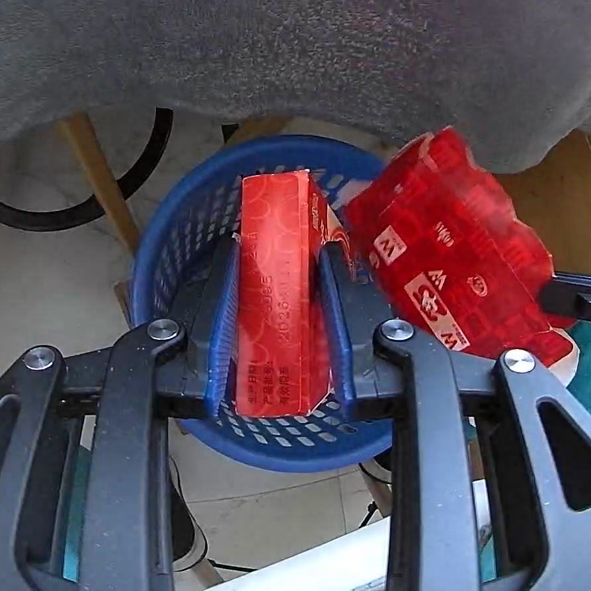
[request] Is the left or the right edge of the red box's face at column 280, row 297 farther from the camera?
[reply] The left edge.
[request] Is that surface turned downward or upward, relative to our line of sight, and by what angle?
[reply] 5 degrees upward.
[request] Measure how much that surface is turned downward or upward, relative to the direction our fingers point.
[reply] 41 degrees upward.
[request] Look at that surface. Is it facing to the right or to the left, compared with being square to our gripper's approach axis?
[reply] To the left.
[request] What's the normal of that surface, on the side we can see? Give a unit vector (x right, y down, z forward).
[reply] (-0.11, -0.09, -0.99)
